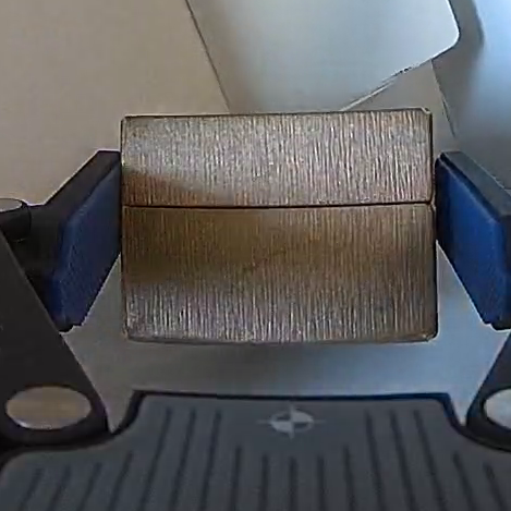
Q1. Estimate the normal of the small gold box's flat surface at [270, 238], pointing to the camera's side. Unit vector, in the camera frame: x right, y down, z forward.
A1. (-0.14, 0.05, -0.99)

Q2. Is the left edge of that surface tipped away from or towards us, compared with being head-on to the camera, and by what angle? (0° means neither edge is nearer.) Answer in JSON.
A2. {"direction": "away", "degrees": 7}

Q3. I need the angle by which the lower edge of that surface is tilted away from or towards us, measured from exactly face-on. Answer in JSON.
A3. {"direction": "away", "degrees": 2}

